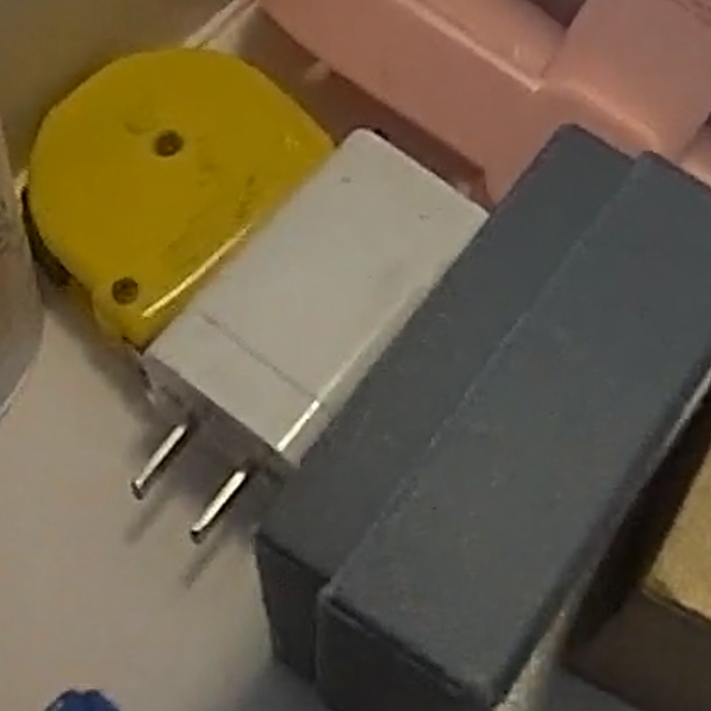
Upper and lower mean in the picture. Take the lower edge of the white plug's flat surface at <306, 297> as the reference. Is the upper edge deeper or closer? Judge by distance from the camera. deeper
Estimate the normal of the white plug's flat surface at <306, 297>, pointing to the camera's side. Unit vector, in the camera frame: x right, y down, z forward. (0.02, -0.42, -0.91)
